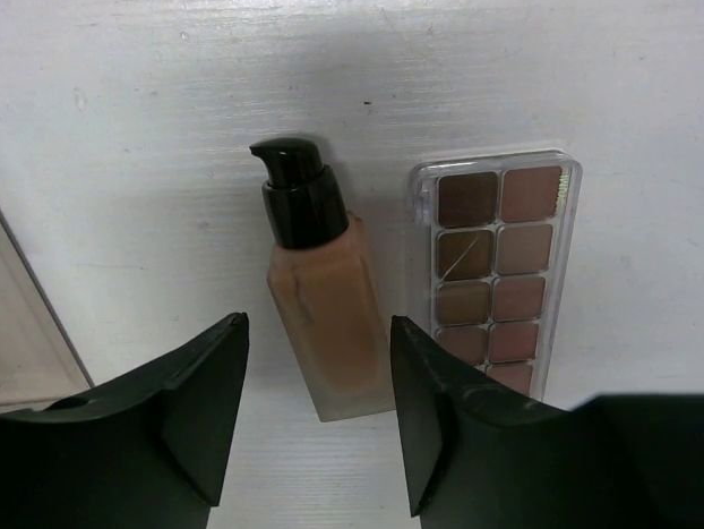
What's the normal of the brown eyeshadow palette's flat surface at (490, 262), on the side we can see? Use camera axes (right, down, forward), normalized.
[0.05, 0.47, -0.88]
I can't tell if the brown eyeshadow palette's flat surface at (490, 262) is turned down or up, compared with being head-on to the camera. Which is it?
down
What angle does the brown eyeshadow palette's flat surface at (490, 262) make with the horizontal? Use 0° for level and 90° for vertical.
1 degree
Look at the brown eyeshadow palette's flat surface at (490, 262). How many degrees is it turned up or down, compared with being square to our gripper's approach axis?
up by 21 degrees
